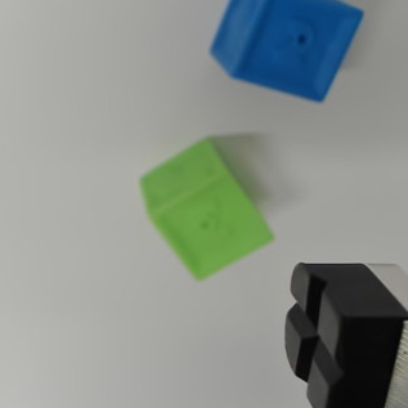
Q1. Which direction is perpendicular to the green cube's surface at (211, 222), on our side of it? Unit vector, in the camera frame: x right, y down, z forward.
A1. (0.19, 0.44, -0.88)

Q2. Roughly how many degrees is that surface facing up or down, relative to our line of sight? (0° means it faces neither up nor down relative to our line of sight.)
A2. down by 28°

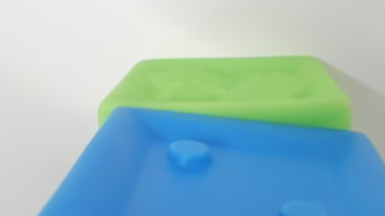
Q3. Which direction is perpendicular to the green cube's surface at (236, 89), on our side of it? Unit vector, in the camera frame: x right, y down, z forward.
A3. (-0.03, -0.95, -0.30)

